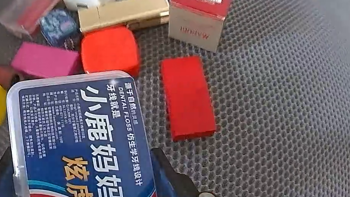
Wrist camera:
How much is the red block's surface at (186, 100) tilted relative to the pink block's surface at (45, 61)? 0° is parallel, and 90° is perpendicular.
2 degrees
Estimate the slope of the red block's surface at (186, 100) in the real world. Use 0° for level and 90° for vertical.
5 degrees
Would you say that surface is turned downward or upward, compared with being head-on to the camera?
upward
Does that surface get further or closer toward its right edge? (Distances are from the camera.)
further
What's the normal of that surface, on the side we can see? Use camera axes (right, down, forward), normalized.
(0.17, -0.39, -0.91)
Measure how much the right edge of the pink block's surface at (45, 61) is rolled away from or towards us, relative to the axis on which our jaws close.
towards us by 13 degrees
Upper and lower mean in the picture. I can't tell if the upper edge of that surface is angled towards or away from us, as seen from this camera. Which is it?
away from us
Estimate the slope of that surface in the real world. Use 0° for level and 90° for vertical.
3 degrees
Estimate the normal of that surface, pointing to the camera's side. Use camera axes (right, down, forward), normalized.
(0.13, -0.41, -0.90)
